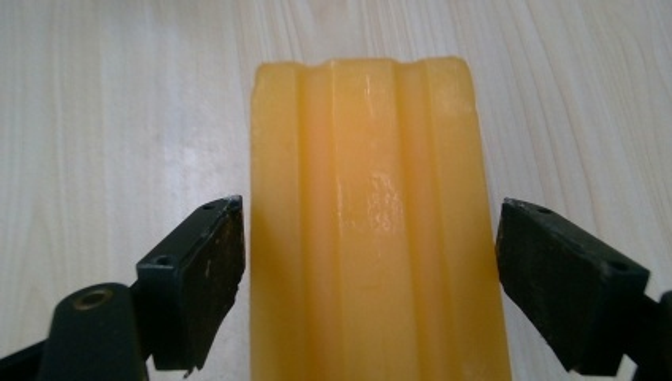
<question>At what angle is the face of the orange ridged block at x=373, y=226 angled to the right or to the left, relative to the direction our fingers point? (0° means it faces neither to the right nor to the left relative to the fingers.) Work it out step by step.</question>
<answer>Normal (right, down, forward): x=-0.02, y=-0.18, z=-0.98
Fingers: x=-0.01, y=-0.31, z=0.95
Result: 2 degrees to the left.</answer>
